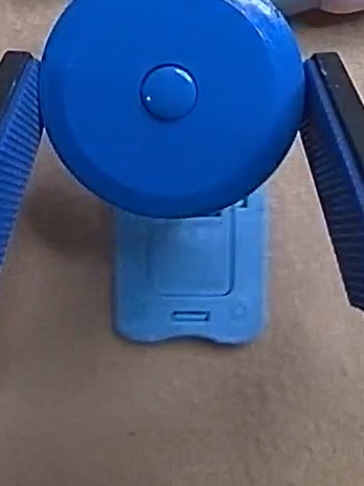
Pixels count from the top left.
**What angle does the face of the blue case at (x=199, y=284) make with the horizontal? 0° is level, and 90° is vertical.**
2 deg

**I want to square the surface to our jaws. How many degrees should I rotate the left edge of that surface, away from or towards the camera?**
Turn it towards the camera by 5 deg

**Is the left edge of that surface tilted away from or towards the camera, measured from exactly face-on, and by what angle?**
Away by 2 deg

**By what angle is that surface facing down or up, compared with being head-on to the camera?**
Down by 11 deg

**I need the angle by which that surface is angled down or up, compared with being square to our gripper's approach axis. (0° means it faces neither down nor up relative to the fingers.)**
Up by 38 deg

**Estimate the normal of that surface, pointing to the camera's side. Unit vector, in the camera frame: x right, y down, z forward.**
x=-0.06, y=0.13, z=-0.99

